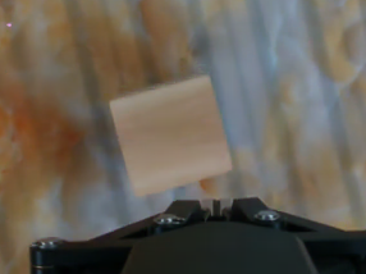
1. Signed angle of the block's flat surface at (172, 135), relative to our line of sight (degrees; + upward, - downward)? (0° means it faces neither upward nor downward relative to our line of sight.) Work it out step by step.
Normal (right, down, forward): [0.04, 0.16, -0.99]
Result: -9
